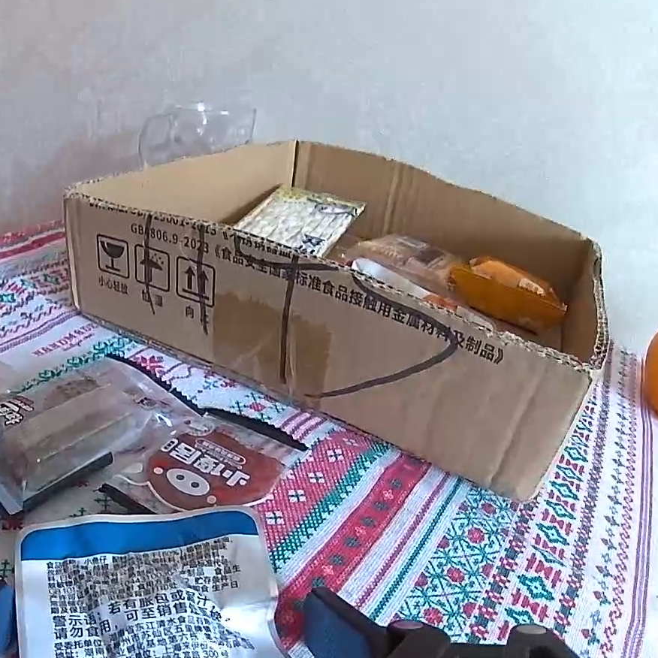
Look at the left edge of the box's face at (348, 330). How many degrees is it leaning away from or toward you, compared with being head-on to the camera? away by 25°
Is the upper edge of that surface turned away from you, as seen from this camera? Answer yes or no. no
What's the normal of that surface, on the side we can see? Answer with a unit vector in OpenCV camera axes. [-0.42, 0.37, -0.83]
